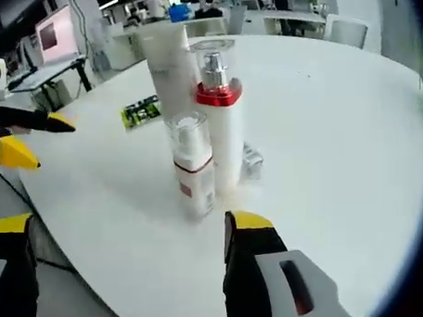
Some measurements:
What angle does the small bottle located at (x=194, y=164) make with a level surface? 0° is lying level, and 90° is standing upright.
84°

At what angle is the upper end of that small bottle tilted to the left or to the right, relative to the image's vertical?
left by 9°

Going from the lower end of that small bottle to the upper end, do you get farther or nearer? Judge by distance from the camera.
nearer

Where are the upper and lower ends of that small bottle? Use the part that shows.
(x=184, y=112) and (x=200, y=217)

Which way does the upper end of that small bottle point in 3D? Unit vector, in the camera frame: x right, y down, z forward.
(-0.08, -0.79, -0.61)

